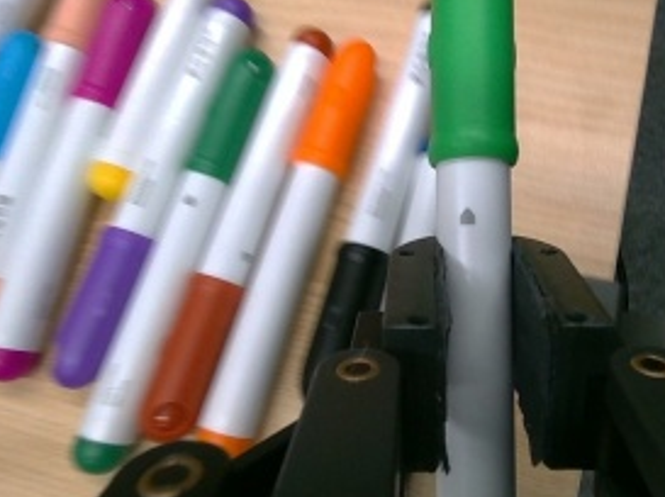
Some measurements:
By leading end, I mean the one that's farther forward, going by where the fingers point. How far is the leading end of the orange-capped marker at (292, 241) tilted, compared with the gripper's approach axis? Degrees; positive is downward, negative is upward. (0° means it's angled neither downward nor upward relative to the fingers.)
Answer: -58
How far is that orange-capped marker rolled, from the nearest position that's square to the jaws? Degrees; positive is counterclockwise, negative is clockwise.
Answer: -18
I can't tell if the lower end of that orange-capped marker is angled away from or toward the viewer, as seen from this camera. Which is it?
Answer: toward
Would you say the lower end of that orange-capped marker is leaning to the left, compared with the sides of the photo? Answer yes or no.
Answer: yes
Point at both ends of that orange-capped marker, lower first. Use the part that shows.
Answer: (218, 451) and (363, 42)
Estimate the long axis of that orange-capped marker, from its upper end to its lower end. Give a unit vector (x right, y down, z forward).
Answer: x=-0.31, y=0.94, z=-0.17
